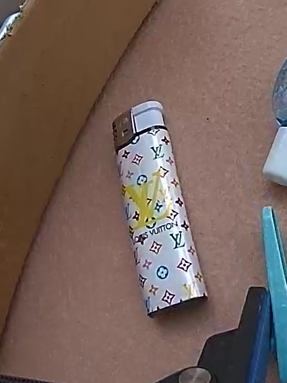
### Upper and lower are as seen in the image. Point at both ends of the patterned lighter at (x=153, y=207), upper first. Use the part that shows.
(x=136, y=103) and (x=176, y=310)

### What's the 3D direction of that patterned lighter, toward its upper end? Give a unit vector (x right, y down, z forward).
x=-0.16, y=-0.88, z=0.44

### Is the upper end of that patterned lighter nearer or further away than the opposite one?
Further away.

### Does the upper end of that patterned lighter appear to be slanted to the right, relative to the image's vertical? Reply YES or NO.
NO

